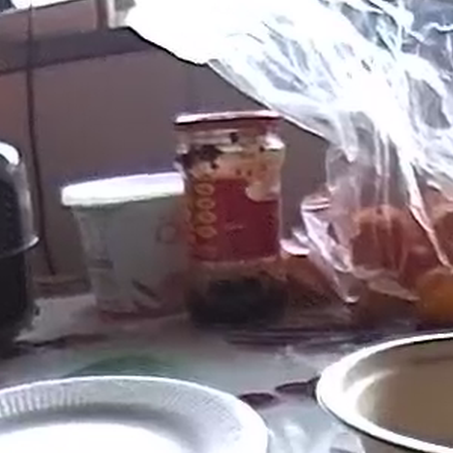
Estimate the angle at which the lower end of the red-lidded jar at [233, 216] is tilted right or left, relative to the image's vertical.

0°

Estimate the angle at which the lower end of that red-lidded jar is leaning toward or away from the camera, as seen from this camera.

Away by 9°

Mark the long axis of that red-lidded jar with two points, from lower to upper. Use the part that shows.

[234, 323] and [233, 110]

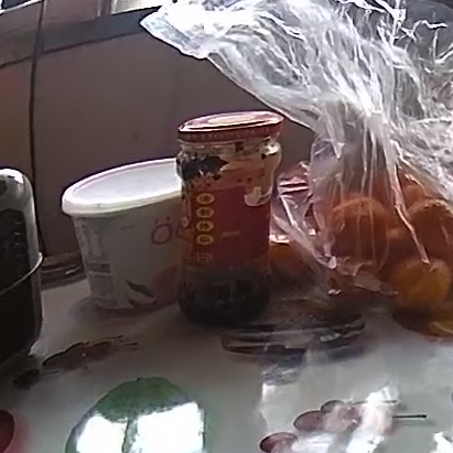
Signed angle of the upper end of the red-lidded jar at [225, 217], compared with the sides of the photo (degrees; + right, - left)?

3

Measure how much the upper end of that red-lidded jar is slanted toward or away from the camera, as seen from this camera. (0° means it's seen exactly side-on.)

Toward by 17°

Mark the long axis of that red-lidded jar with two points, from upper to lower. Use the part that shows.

[235, 111] and [222, 325]

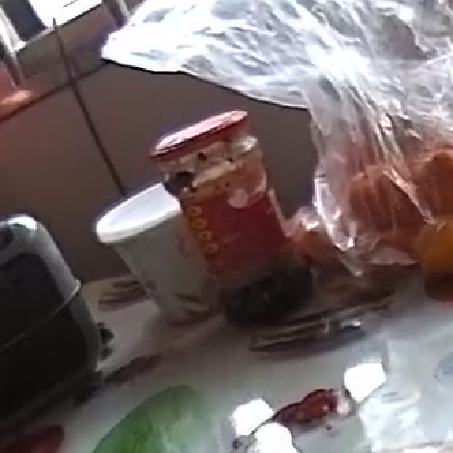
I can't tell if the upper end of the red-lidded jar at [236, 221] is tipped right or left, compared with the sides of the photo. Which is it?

Left

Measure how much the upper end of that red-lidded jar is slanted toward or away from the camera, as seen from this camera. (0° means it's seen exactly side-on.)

Toward by 14°

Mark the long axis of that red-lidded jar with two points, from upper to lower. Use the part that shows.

[198, 121] and [276, 322]

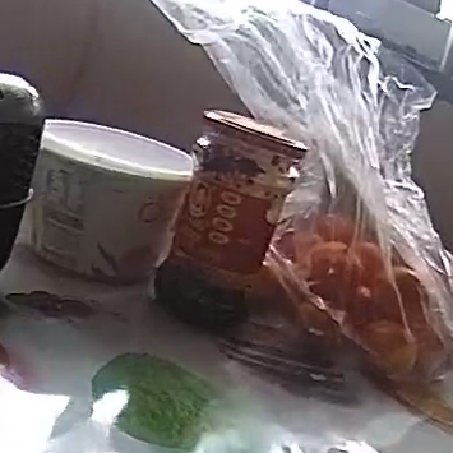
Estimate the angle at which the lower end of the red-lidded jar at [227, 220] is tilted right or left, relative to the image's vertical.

Left by 19°

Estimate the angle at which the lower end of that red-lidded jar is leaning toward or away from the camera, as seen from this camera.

Away by 15°

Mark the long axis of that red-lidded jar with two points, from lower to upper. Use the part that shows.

[191, 320] and [261, 121]

